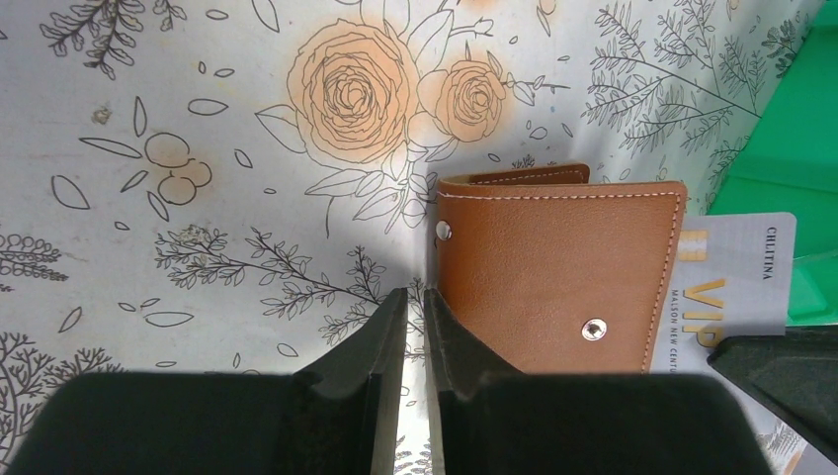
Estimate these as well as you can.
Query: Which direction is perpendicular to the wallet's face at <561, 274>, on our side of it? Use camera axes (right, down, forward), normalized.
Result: (0.02, 0.36, -0.93)
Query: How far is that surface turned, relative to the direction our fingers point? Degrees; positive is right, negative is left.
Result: 2
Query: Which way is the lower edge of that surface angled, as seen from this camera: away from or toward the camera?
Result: Away
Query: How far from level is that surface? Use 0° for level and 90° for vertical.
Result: 28 degrees
